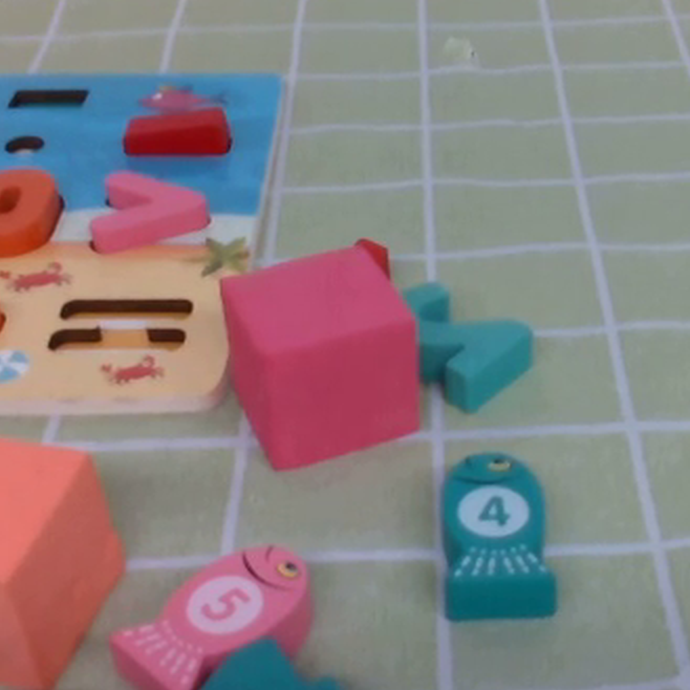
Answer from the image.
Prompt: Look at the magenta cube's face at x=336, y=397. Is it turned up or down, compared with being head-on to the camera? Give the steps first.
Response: Normal (right, down, forward): [0.34, 0.58, -0.74]
Result: Down

